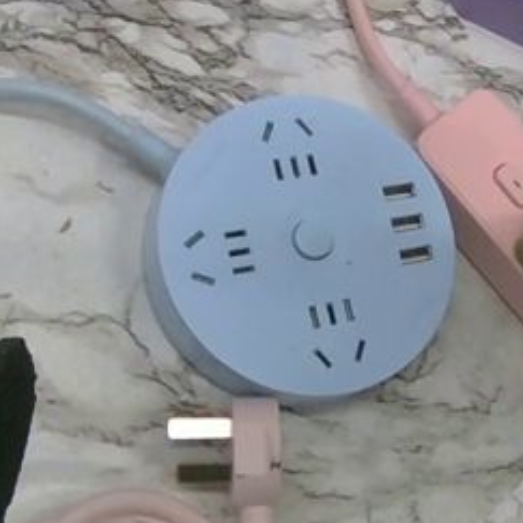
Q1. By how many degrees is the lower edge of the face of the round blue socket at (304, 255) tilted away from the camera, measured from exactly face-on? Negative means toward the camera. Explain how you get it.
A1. Normal (right, down, forward): (0.24, -0.24, -0.94)
Result: -15

